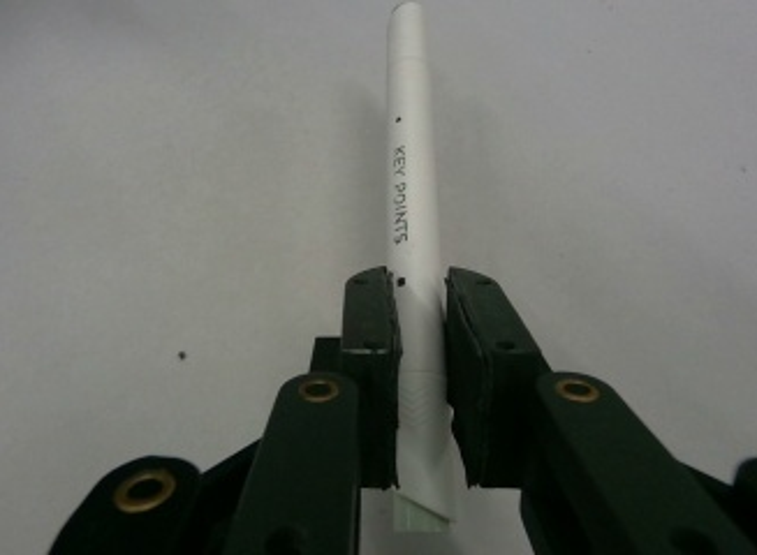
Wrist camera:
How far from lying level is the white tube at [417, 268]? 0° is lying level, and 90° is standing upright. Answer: 6 degrees
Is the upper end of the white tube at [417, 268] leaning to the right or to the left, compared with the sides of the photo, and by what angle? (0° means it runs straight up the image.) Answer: left by 3 degrees
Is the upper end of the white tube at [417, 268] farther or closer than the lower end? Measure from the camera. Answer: farther
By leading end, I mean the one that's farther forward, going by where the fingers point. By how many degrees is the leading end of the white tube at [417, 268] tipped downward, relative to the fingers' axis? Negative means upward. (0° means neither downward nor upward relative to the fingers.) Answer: -46
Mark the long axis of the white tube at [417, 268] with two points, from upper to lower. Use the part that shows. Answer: [405, 3] and [428, 530]
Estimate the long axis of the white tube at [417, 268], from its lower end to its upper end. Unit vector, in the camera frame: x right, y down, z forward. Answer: [-0.01, -0.89, 0.45]
